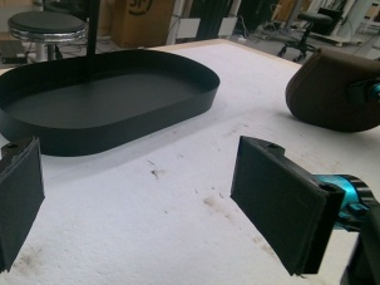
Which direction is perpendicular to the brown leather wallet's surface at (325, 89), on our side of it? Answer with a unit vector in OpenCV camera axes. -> [-0.27, 0.54, -0.79]
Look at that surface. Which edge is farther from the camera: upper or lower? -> Lower
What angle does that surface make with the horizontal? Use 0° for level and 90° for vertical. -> 85 degrees
